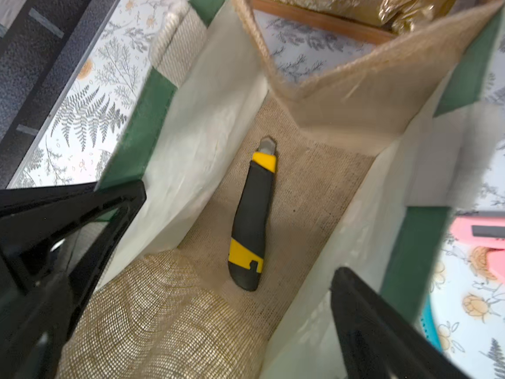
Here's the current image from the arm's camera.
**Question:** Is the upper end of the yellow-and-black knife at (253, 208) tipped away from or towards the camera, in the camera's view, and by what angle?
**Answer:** 4 deg away

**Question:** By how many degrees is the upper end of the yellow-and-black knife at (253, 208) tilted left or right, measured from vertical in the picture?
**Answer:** 11 deg right

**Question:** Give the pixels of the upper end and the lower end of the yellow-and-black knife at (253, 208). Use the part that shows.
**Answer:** (267, 136) and (238, 287)

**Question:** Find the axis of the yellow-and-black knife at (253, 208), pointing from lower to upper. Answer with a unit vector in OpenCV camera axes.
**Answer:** (0.23, -0.97, 0.12)

